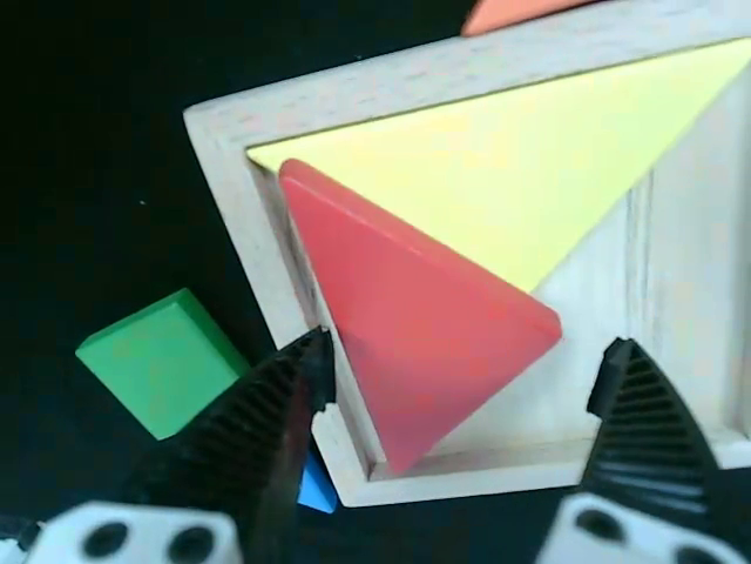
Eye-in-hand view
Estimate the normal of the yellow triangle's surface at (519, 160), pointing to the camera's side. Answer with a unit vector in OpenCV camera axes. (-0.03, 0.49, -0.87)
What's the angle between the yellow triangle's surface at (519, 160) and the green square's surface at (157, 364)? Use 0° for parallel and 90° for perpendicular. 1 degree.
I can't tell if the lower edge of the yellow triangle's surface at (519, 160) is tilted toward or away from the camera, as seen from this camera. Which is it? Away.
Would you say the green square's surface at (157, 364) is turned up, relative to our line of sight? No.
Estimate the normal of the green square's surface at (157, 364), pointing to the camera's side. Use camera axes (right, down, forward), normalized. (-0.03, 0.48, -0.87)
